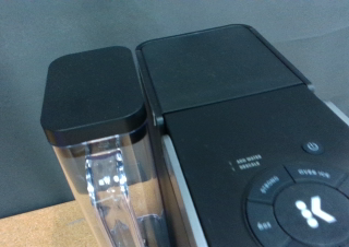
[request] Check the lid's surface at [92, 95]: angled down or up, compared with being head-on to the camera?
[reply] up
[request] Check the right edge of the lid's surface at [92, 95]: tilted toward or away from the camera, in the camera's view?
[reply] toward
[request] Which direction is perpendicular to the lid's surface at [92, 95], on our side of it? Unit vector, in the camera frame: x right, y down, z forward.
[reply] x=-0.10, y=-0.77, z=-0.63
